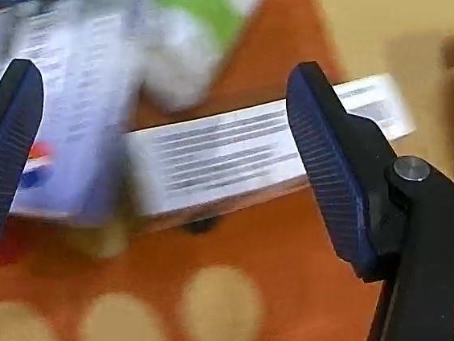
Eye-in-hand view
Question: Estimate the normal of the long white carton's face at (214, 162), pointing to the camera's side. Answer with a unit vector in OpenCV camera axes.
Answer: [0.33, -0.25, -0.91]

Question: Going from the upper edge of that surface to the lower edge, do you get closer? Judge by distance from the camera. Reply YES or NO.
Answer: YES

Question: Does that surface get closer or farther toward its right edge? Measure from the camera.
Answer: Farther.

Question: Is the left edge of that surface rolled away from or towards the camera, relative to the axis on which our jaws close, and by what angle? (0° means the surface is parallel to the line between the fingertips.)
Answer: Towards the camera by 12 deg.

